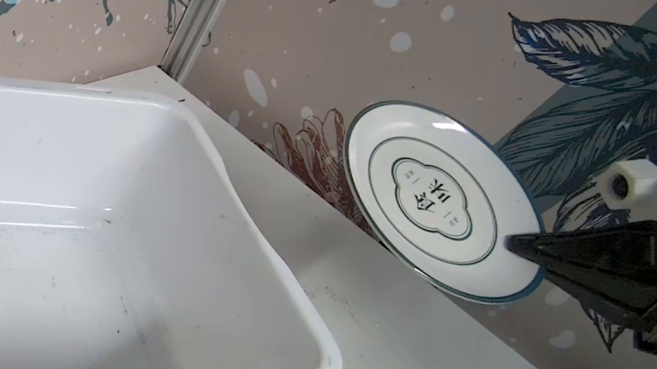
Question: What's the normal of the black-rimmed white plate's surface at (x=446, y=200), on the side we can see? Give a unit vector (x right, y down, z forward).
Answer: x=0.68, y=-0.44, z=-0.59

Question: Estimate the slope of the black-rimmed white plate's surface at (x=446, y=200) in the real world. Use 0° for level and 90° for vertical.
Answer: 18°

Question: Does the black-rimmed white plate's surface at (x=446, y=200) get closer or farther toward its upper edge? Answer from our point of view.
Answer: Farther

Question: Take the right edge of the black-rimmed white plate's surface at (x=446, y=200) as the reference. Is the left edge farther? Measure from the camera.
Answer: No

